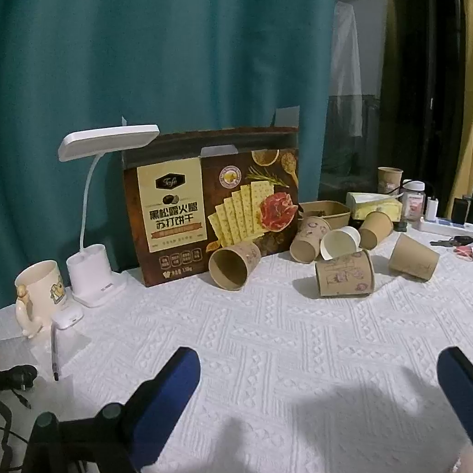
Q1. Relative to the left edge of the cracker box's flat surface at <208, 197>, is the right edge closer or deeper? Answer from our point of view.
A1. deeper

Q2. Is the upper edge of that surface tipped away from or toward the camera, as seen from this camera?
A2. toward

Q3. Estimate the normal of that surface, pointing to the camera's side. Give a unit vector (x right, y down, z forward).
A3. (0.35, 0.30, -0.89)

